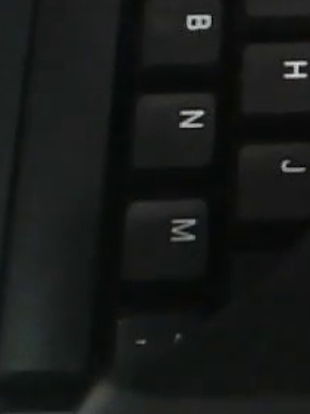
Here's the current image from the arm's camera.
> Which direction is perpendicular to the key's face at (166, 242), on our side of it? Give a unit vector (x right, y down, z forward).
(-0.28, -0.06, -0.96)
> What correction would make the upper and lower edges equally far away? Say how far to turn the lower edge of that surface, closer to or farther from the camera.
Turn it farther from the camera by 1 deg.
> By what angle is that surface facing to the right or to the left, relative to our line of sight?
Left by 15 deg.
